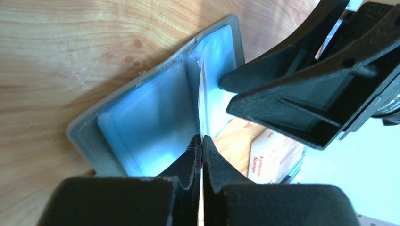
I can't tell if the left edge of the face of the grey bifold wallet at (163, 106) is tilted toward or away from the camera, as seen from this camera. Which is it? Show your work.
Normal (right, down, forward): [0.76, 0.22, -0.61]
Result: toward the camera

